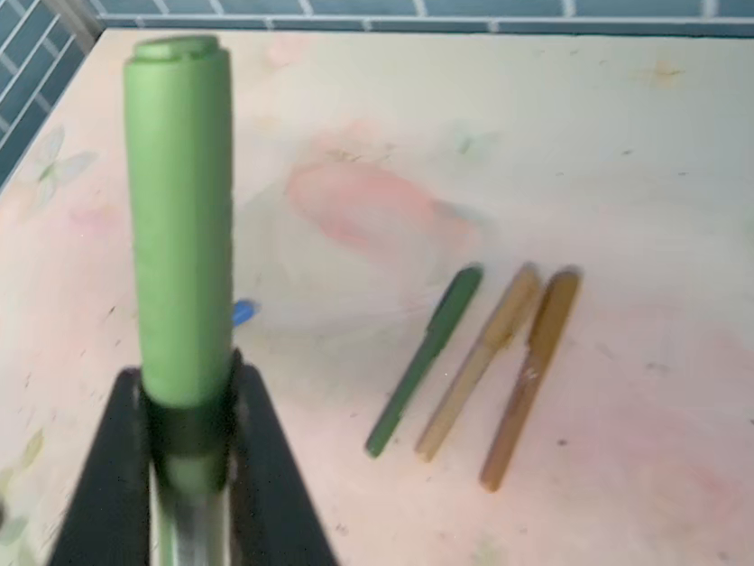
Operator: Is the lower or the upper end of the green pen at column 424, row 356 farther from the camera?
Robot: the upper end
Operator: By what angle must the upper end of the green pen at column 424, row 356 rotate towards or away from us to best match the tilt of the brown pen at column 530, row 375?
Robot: 0 deg
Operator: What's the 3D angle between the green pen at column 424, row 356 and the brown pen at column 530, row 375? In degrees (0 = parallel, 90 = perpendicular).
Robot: 5 deg
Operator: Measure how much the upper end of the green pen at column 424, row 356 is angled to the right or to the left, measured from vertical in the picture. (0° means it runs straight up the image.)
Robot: 29 deg to the right
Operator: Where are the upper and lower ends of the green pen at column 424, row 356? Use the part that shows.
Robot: column 475, row 263 and column 369, row 454
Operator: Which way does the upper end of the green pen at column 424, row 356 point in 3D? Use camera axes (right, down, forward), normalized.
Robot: x=0.55, y=-0.81, z=0.21
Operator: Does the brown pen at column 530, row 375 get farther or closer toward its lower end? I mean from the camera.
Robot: closer
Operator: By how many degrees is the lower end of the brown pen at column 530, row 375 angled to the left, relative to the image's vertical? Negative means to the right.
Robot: 21
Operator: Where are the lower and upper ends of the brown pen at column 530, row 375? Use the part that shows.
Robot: column 487, row 489 and column 571, row 267
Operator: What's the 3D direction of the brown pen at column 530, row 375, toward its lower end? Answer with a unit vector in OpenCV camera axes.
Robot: x=-0.48, y=0.85, z=-0.22
